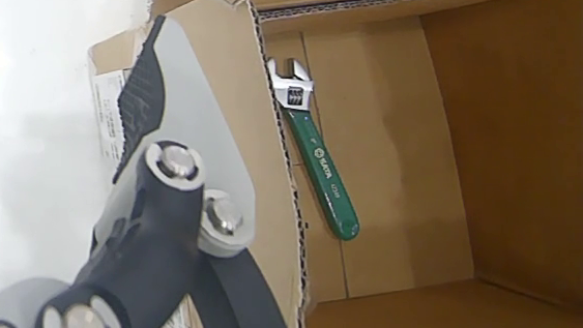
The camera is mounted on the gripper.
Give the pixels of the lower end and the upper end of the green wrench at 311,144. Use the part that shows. 347,240 and 277,58
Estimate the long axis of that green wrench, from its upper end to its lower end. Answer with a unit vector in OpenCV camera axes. x=0.26, y=0.94, z=0.21
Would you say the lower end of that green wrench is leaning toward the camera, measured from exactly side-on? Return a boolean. False
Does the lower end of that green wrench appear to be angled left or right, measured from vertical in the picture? Right.
